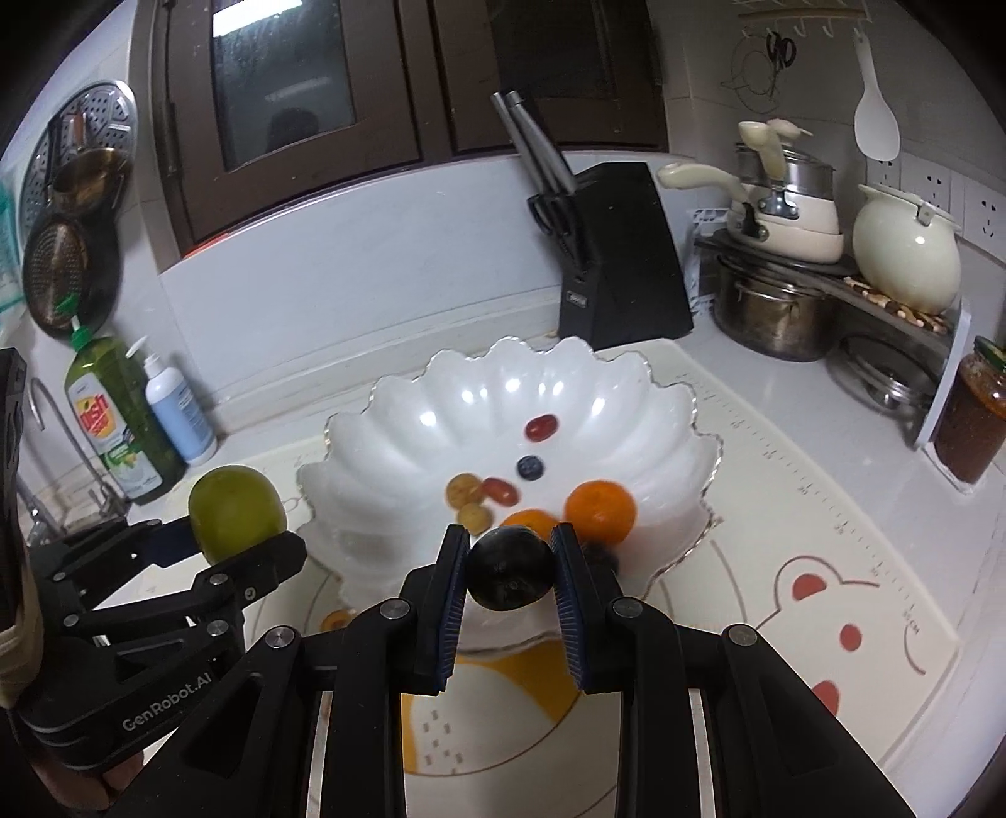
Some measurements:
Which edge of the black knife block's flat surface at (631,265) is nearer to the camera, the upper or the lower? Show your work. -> Normal (right, down, forward): (0.31, 0.50, -0.81)
Result: Upper.
